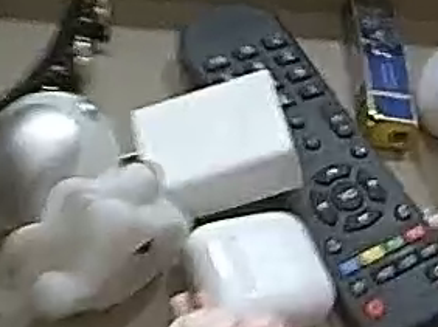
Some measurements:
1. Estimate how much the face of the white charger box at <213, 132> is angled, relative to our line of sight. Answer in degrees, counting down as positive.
-35
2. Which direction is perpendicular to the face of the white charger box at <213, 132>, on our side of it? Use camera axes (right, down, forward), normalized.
x=-0.21, y=-0.53, z=-0.82
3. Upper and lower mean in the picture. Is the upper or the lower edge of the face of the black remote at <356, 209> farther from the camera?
upper
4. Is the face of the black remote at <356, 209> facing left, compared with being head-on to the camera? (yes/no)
no
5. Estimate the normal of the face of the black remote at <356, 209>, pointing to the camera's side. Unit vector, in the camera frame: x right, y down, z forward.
x=0.12, y=-0.57, z=-0.82
